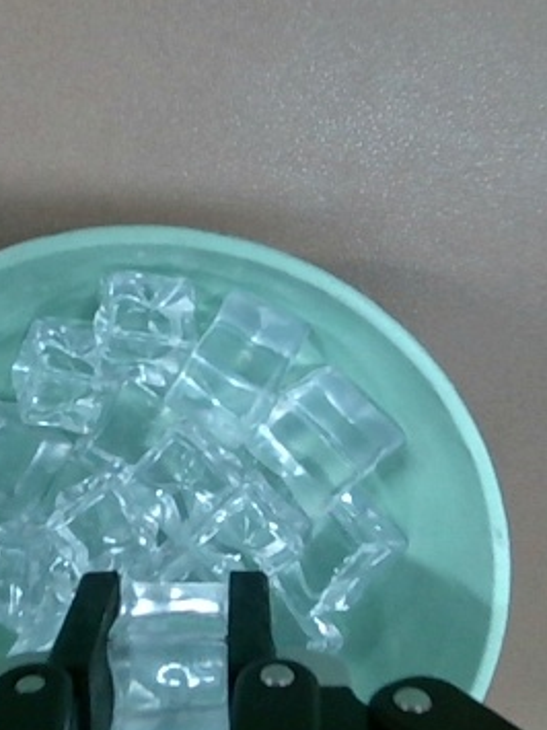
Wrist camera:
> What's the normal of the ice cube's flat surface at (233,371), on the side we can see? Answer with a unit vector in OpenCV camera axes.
[-0.08, 0.37, -0.93]
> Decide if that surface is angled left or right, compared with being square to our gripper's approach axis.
left
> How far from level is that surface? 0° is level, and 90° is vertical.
13°
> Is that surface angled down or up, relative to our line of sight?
down
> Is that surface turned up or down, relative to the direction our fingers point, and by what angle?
12° down
